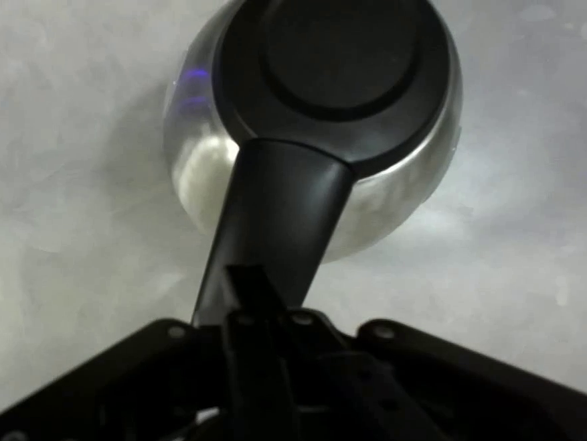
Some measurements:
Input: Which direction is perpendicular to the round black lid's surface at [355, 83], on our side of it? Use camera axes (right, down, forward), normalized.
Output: x=0.15, y=-0.14, z=-0.98
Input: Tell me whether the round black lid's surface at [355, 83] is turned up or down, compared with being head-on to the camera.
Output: up
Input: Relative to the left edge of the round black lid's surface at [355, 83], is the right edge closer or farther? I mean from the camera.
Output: farther
